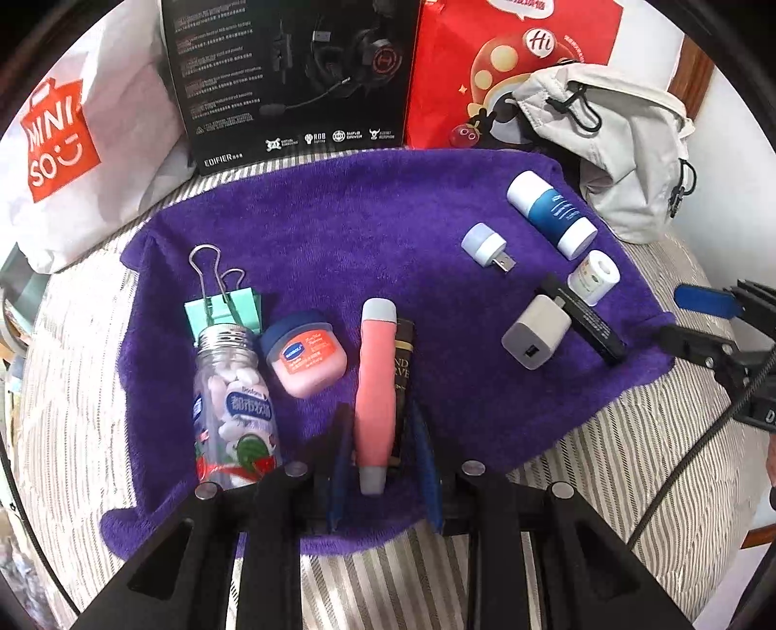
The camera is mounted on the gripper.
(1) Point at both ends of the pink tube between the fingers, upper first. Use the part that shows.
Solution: (380, 298) and (371, 494)
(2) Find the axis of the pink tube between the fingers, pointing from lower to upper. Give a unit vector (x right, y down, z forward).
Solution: [0.02, -0.82, 0.57]
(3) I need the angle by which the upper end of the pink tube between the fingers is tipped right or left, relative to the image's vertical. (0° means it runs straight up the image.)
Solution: 3 deg right
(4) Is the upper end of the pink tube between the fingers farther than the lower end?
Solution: yes
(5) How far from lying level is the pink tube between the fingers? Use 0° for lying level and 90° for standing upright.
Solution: 5 deg
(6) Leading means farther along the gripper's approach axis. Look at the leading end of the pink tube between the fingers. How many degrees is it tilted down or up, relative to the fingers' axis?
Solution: 44 deg up
